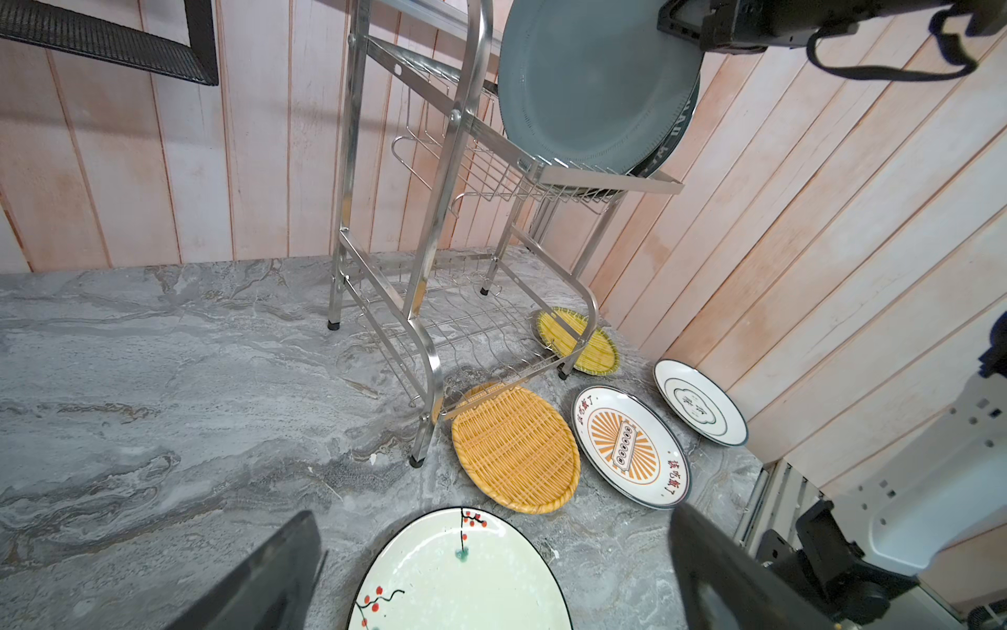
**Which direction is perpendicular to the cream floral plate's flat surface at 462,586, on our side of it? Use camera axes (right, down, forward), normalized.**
x=0.38, y=-0.73, z=-0.57

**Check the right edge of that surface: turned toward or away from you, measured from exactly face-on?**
Away from me.

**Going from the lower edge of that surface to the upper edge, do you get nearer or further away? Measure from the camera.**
Further away.

